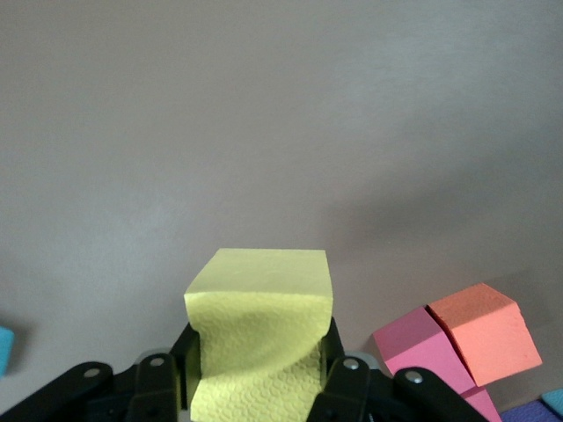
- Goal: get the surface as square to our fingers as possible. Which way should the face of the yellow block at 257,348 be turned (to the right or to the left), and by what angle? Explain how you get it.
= Normal (right, down, forward): x=-0.06, y=0.18, z=-0.98
Fingers: x=0.01, y=-0.08, z=1.00
Result: Turn it 3 deg right
